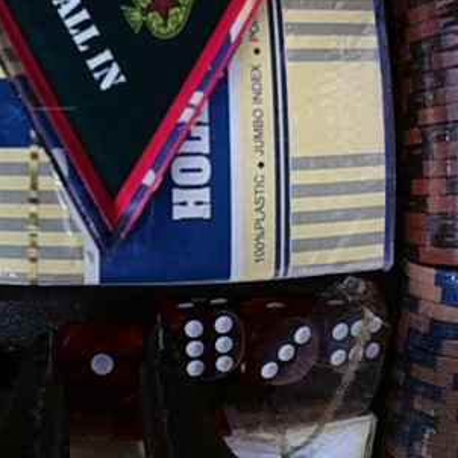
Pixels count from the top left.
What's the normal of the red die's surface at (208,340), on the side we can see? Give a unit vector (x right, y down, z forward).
[0.25, 0.03, -0.97]

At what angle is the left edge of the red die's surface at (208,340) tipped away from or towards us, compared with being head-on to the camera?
13 degrees towards

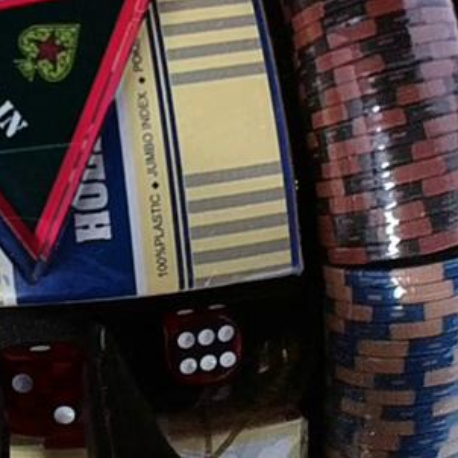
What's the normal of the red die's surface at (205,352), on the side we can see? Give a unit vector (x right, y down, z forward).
[0.17, 0.04, -0.98]

